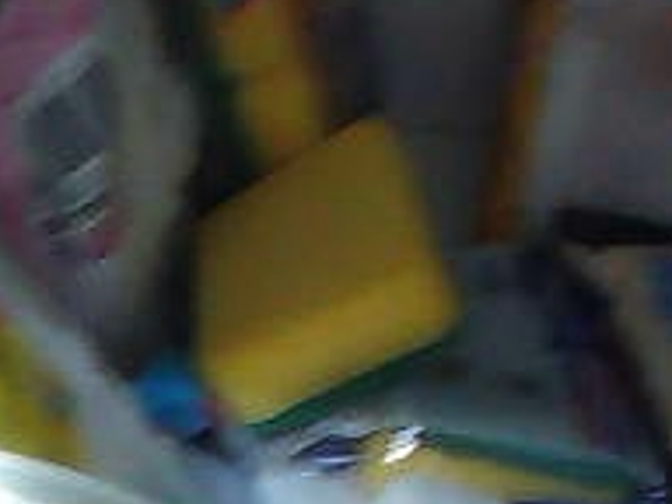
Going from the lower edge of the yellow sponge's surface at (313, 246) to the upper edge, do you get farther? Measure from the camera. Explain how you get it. Normal (right, down, forward): [-0.39, -0.77, -0.50]
Result: yes
